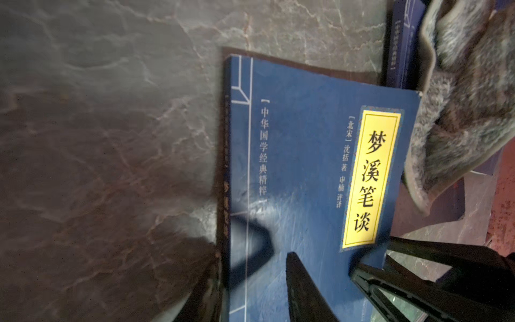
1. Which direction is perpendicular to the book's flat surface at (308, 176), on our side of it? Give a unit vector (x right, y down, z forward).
x=0.40, y=0.18, z=-0.90
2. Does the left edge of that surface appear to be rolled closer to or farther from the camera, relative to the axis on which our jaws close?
closer to the camera
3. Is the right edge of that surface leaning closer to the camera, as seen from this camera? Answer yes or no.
no
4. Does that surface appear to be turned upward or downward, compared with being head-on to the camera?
downward
